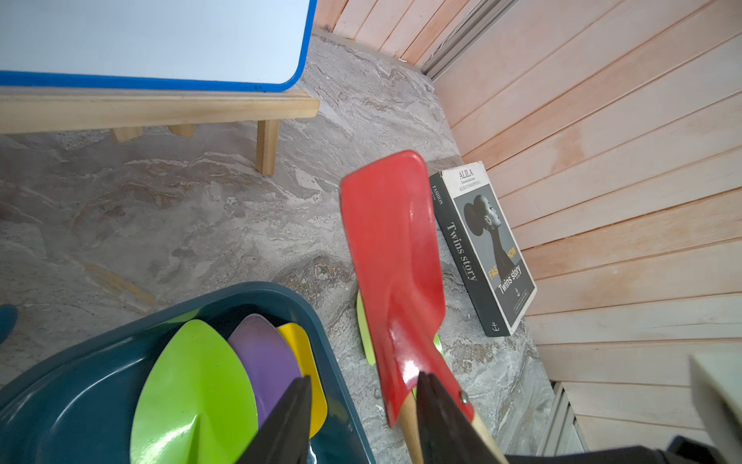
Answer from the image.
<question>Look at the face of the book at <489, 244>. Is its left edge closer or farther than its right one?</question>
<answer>closer</answer>
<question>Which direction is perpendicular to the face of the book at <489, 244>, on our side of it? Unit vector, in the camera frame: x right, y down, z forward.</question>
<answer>x=0.61, y=-0.30, z=-0.73</answer>
